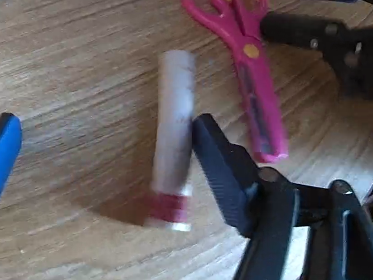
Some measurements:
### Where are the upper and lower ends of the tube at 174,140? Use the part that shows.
177,50 and 165,230

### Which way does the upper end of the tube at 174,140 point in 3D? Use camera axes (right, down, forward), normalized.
x=0.03, y=-0.97, z=0.26

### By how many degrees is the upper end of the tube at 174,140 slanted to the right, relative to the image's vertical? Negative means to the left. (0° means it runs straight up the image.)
4

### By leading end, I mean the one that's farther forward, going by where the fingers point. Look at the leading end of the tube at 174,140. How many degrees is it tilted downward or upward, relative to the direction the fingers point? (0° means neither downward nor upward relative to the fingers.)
42° up

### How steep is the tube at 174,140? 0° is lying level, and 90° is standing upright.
3°

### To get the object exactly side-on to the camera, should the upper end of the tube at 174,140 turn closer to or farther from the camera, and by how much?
turn it 16° closer to the camera

